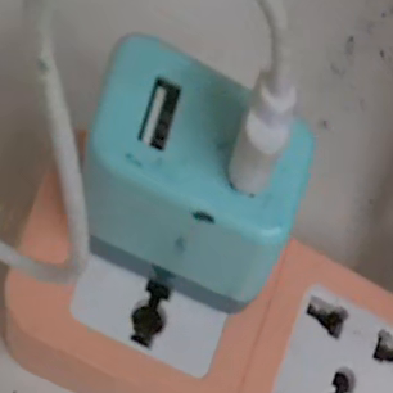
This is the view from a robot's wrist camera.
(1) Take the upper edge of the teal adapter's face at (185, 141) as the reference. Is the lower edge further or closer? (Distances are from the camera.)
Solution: Closer.
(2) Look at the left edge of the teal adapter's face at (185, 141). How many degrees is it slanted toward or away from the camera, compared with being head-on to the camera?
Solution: 7° toward the camera.
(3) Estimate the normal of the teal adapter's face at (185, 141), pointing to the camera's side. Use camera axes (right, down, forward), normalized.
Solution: [0.11, -0.35, -0.93]
